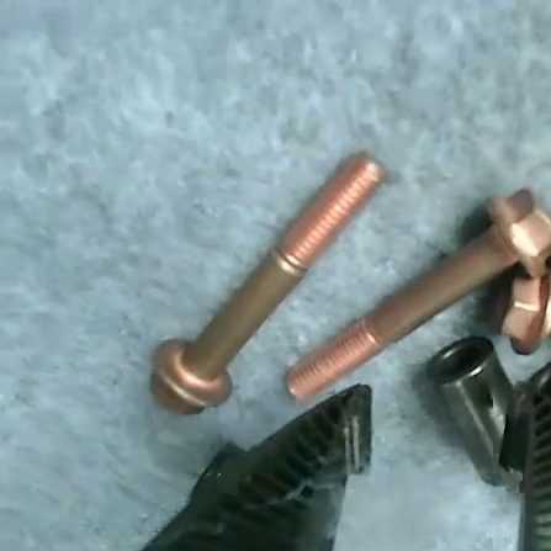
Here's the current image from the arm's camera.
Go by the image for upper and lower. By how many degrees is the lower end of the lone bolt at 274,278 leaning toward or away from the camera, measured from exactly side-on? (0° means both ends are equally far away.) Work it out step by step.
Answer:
Ends: lower 167,407; upper 372,157
Axis, upper to lower (right, down, forward): [-0.58, 0.73, 0.36]
Result: Away from the camera by 23°
